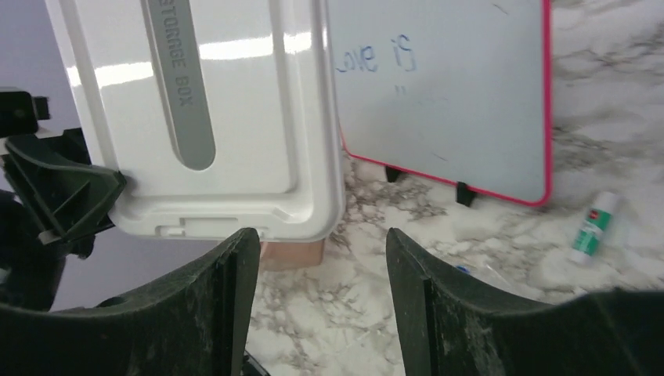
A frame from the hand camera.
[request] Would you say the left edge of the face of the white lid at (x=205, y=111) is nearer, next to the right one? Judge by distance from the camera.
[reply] No.
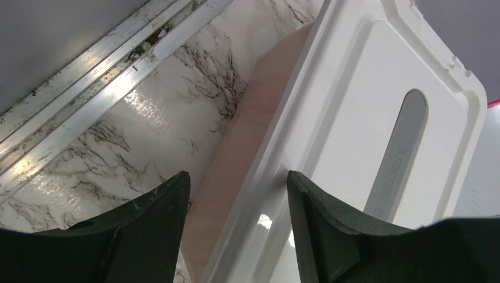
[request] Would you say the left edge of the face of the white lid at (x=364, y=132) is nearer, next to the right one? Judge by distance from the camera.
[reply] Yes.
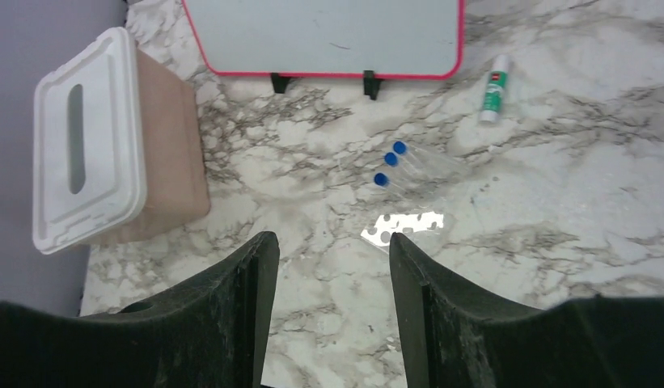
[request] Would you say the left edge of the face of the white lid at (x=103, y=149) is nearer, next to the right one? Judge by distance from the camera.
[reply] No.
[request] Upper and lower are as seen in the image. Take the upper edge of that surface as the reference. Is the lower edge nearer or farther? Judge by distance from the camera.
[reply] Nearer.
